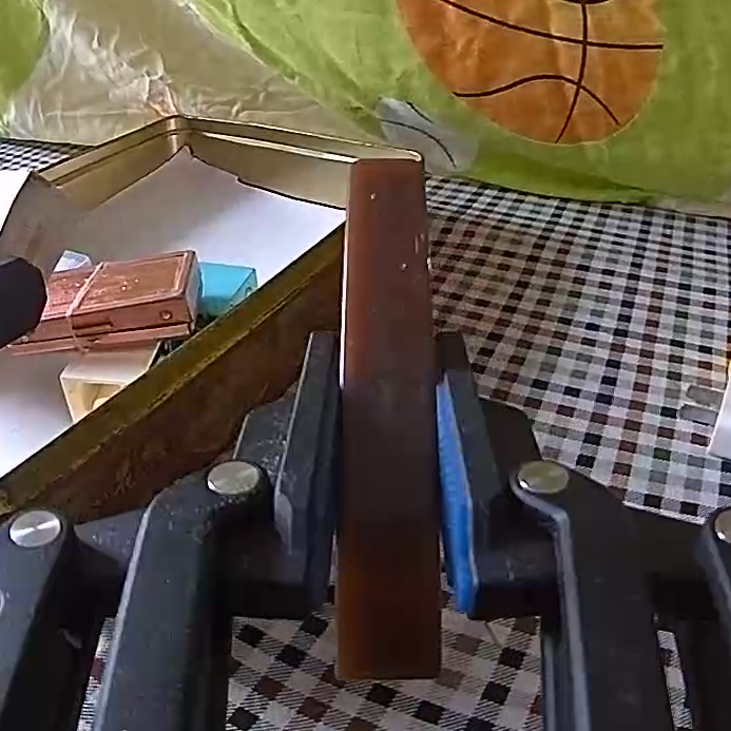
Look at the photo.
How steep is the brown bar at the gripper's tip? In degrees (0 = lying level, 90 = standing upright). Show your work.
Ends: upper [385, 160]; lower [389, 680]
Axis, lower to upper (right, down, forward): x=0.01, y=-0.91, z=0.42
Up: x=-0.03, y=-0.77, z=-0.64
Result: 25 degrees
